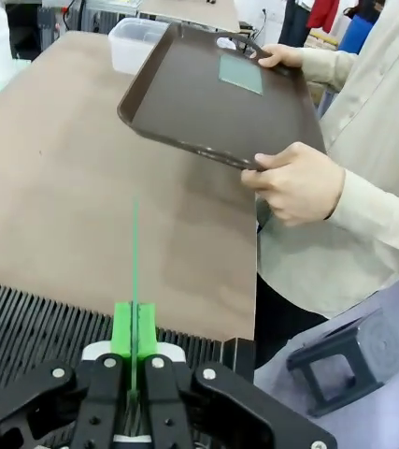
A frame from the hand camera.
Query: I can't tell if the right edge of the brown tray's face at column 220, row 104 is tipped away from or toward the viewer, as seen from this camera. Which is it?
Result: away
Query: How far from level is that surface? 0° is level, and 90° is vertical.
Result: 4 deg
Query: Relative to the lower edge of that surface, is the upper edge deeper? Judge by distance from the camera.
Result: yes
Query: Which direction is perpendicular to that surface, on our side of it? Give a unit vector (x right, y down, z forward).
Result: (0.30, -0.55, -0.78)
